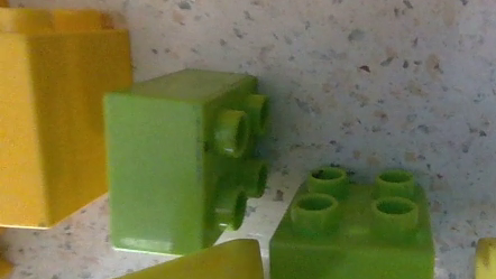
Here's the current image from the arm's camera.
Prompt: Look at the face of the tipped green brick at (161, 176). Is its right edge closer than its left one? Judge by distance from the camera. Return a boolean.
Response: true

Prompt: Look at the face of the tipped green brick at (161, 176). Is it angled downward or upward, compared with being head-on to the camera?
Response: down

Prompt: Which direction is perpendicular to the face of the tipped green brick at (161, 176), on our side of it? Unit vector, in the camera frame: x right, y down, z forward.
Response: (-0.31, 0.28, -0.91)

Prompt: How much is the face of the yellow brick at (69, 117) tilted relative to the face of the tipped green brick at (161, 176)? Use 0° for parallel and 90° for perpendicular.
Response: 87°

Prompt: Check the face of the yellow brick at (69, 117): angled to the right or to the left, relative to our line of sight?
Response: right

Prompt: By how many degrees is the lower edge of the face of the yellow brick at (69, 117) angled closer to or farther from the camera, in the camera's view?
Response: 5° farther

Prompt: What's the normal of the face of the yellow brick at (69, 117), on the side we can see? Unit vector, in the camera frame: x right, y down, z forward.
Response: (0.94, 0.06, -0.35)

